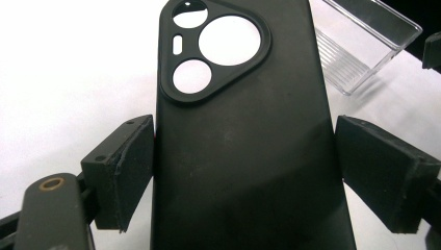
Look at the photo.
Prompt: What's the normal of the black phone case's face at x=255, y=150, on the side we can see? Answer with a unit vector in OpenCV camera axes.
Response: x=-0.08, y=-0.25, z=-0.96

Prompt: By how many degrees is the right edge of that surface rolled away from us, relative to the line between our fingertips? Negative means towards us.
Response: -4

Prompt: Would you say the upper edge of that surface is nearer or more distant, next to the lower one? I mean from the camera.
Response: More distant.

